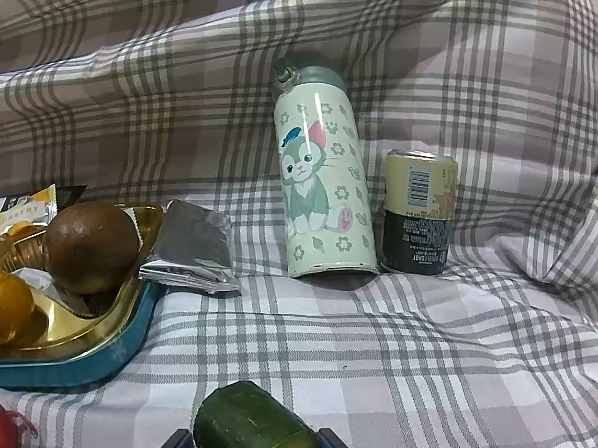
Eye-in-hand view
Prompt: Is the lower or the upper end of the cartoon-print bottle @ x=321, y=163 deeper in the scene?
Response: Upper

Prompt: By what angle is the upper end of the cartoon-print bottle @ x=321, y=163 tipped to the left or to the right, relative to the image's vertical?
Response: Left by 8°

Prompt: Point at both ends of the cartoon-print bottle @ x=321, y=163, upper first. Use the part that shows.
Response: x=302, y=52 and x=335, y=277

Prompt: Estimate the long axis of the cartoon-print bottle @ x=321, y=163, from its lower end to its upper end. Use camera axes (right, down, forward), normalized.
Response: x=-0.09, y=-0.94, z=0.32

